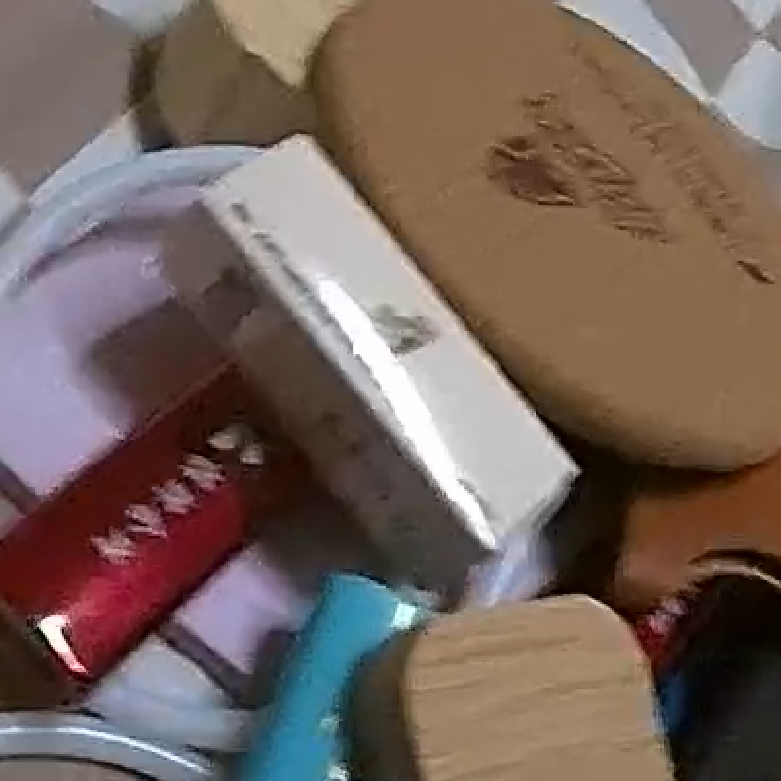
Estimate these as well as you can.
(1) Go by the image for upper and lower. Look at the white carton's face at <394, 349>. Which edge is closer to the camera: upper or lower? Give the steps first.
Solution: Normal (right, down, forward): [0.32, -0.43, -0.84]
Result: The lower edge.
